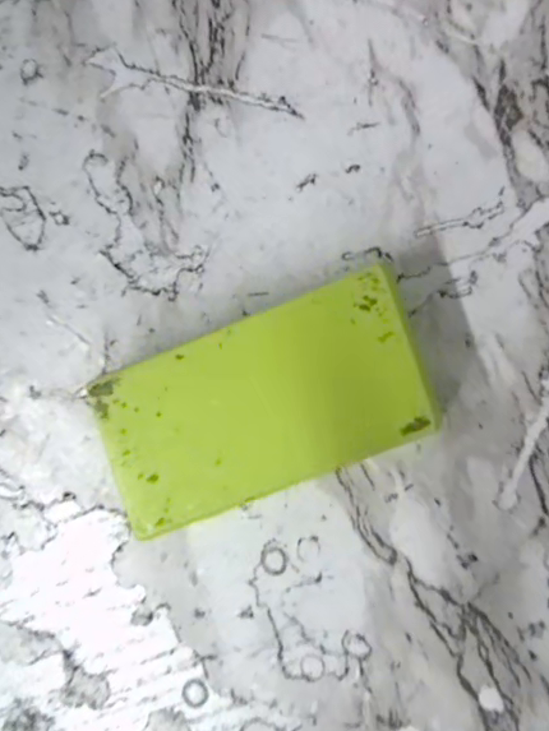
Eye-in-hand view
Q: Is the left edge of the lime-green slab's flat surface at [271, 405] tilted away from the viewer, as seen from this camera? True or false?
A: true
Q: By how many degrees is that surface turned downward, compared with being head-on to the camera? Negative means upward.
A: 8
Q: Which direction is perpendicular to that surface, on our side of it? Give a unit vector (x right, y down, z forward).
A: [-0.24, 0.09, -0.97]
